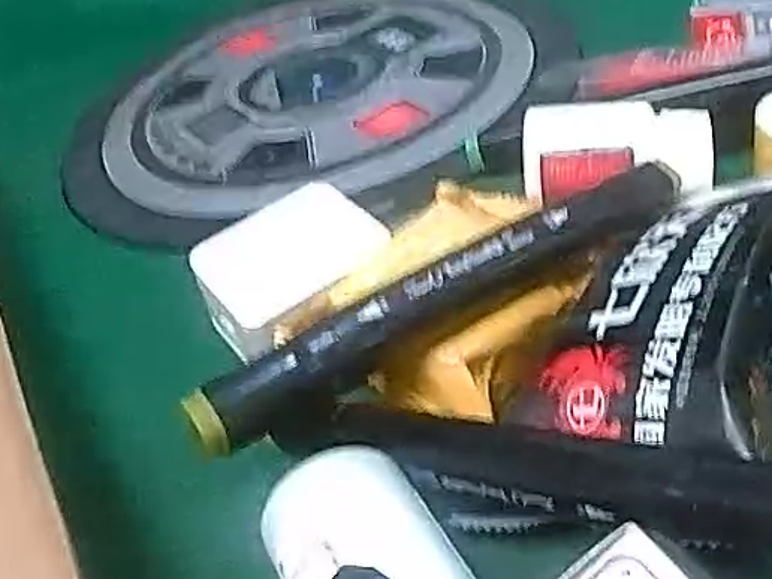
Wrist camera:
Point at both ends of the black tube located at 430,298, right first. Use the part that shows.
675,176 and 191,430
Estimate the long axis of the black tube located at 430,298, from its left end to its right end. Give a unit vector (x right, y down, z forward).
x=0.84, y=-0.42, z=0.35
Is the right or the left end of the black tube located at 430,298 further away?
Right.
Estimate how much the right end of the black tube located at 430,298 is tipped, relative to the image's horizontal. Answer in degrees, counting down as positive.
-28
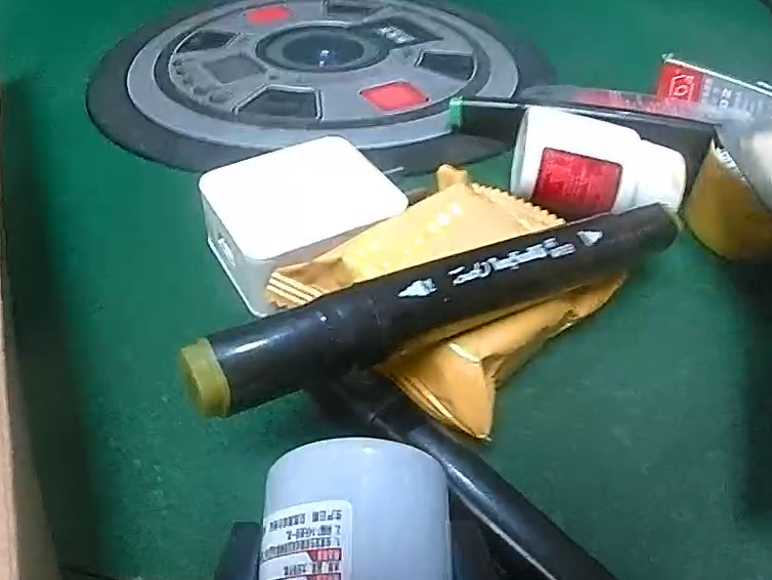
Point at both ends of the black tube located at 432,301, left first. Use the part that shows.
189,390 and 674,218
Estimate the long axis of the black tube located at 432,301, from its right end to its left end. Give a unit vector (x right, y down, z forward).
x=-0.84, y=0.28, z=-0.47
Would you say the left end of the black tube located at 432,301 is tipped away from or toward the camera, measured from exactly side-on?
Toward.
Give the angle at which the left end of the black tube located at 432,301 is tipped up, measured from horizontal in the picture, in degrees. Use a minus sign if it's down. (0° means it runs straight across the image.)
-20
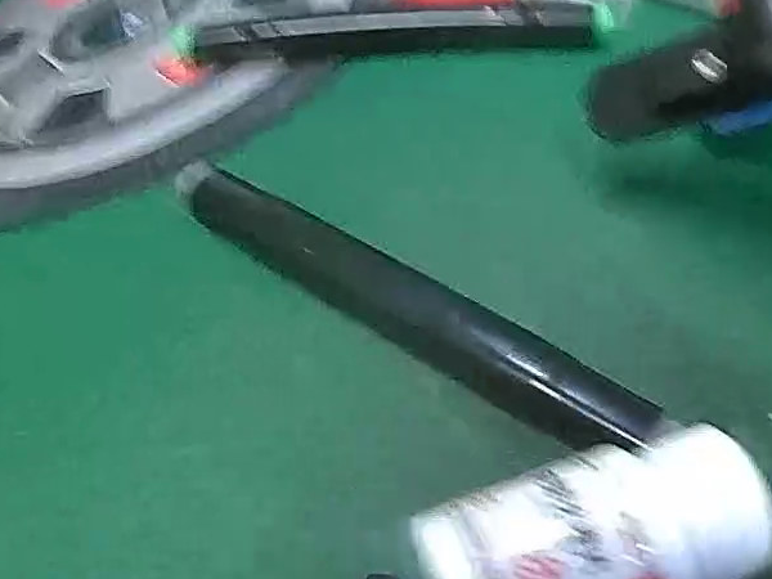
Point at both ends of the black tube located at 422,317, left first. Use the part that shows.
185,181 and 661,454
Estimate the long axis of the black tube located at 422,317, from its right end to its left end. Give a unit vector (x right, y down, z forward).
x=-0.76, y=-0.43, z=0.49
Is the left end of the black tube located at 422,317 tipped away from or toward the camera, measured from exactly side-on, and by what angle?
29 deg away.
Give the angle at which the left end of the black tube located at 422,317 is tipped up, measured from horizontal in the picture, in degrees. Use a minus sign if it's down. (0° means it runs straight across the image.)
30
